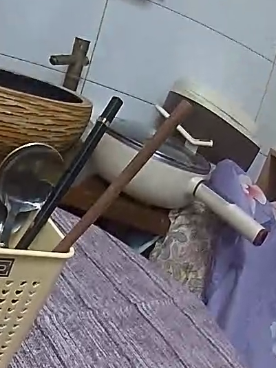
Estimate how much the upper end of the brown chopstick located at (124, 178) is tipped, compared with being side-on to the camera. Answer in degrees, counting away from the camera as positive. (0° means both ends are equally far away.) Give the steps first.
Ends: upper (188, 101); lower (56, 253)
Axis, lower to upper (right, down, forward): x=0.67, y=-0.74, z=0.04
Result: 1

